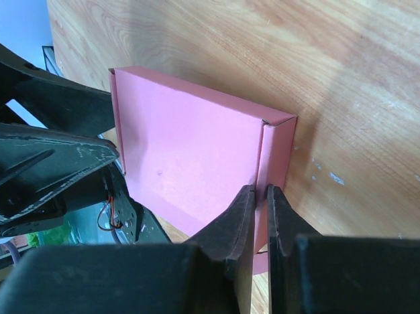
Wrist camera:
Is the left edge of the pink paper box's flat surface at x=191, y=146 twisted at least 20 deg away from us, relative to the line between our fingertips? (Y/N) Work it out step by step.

Normal (right, down, forward): [-0.68, 0.31, -0.66]
Line between the fingertips: [0.98, -0.01, -0.19]
Result: Y

